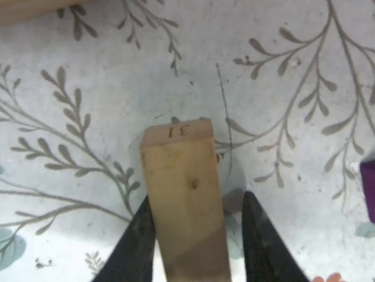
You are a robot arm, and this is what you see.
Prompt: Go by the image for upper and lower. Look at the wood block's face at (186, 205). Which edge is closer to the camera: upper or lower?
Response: Upper.

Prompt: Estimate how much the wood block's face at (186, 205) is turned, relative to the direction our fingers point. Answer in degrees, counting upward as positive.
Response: 15

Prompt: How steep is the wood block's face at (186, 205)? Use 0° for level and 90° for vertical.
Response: 2 deg.

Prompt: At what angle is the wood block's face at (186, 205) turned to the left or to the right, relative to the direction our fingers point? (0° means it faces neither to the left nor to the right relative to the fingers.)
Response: 1 deg right.

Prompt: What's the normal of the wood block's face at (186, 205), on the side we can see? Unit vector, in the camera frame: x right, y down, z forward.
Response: [-0.01, 0.45, -0.89]

